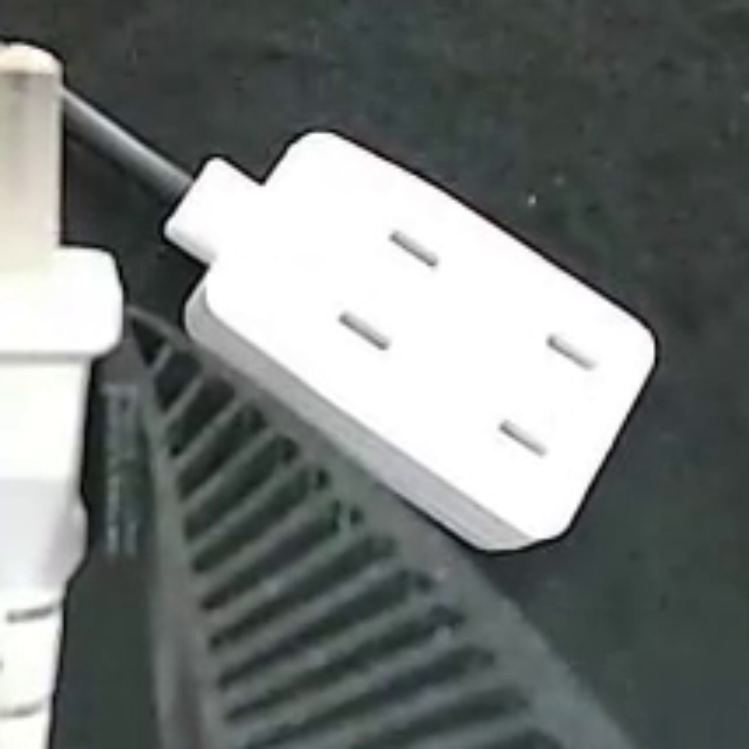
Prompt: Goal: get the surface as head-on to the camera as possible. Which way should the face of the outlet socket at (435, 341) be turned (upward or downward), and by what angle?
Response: Turn it 15° downward.

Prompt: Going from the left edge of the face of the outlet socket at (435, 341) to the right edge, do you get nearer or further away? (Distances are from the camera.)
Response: Further away.

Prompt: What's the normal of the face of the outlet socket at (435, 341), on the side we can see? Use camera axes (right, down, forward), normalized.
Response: (0.31, -0.23, -0.92)

